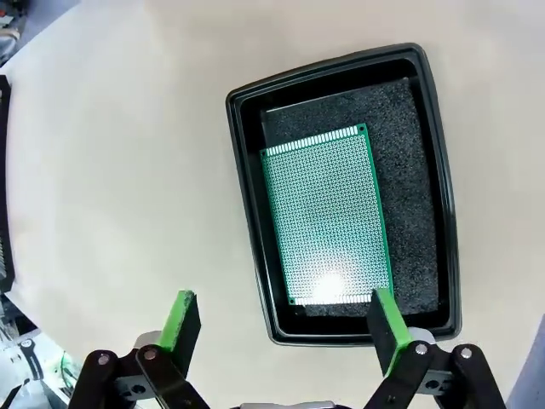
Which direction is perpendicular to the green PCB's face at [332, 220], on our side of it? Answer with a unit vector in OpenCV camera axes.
(-0.41, 0.09, -0.91)
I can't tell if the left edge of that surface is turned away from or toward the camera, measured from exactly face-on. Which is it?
Away from the camera
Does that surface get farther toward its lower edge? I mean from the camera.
Yes
